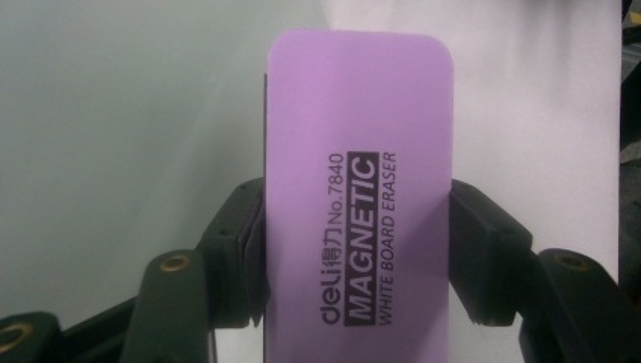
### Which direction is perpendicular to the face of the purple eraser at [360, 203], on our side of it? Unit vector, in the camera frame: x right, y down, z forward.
[0.08, 0.01, -1.00]

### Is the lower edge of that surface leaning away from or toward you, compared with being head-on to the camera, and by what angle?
Away from me by 4 degrees.

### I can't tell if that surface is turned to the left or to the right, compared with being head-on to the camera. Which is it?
To the right.

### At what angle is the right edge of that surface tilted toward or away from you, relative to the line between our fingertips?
Away from me by 5 degrees.

